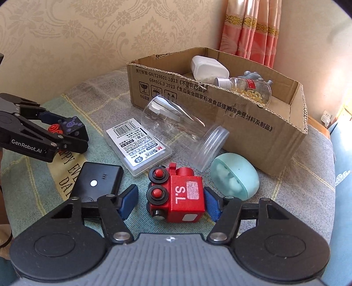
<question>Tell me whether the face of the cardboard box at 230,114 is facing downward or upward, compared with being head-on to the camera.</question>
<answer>Down</answer>
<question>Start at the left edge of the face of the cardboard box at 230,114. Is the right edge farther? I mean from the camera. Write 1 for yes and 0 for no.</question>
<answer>0</answer>
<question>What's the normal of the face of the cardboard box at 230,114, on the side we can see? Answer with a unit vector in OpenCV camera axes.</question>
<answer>x=-0.60, y=0.54, z=-0.60</answer>
